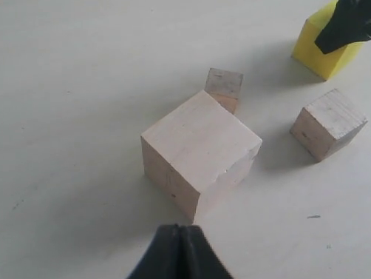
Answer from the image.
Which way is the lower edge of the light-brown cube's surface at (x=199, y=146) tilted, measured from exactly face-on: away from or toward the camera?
Toward the camera
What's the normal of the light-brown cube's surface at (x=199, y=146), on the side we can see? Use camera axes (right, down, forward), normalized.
(0.03, -0.54, -0.84)
